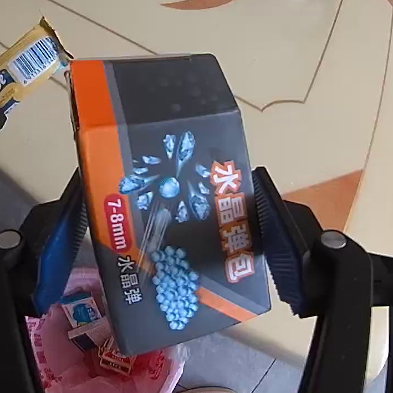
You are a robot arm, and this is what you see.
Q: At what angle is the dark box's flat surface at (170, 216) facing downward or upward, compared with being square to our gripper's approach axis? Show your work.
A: Normal (right, down, forward): (0.38, 0.06, -0.92)
Fingers: (-0.07, -0.54, 0.84)
Result: 29° up
